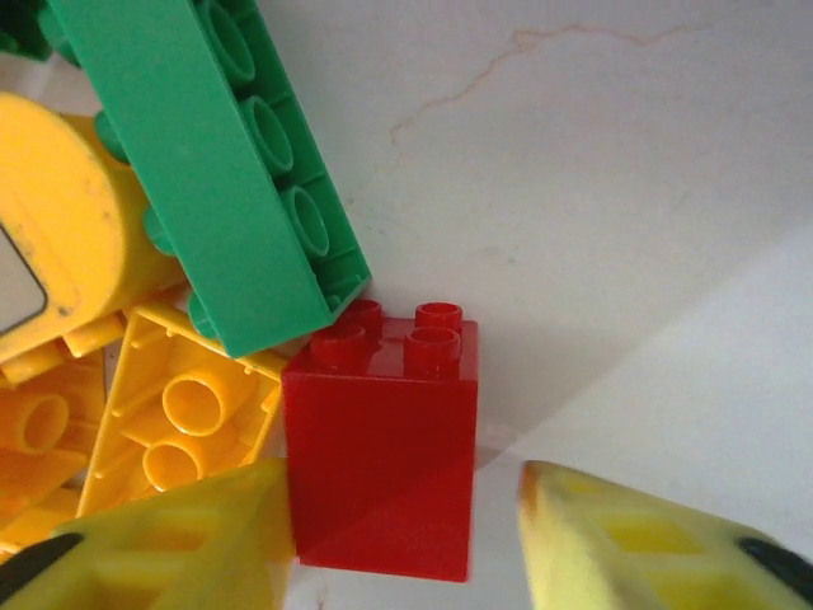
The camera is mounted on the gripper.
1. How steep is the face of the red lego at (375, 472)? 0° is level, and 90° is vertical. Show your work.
Normal (right, down, forward): [-0.06, 0.27, -0.96]
Up: [-0.13, 0.27, -0.95]
Result: 4°.
